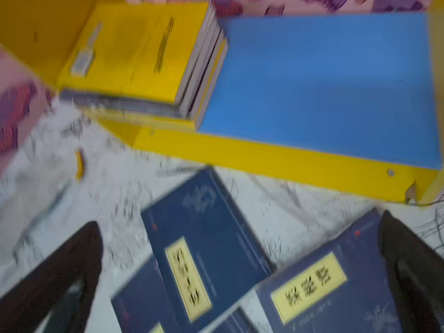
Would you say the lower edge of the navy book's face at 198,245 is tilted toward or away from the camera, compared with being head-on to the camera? toward
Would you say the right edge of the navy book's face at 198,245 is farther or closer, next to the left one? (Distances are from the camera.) closer
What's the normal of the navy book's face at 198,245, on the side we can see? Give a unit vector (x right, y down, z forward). (-0.29, -0.43, -0.85)
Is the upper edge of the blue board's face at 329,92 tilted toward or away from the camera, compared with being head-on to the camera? away
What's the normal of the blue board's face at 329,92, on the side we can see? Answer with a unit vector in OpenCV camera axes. (-0.34, -0.34, -0.88)
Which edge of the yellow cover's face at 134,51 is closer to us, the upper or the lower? lower
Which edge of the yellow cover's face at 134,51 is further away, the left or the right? left
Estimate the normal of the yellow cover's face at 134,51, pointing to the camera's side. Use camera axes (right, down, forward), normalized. (-0.35, -0.22, -0.91)
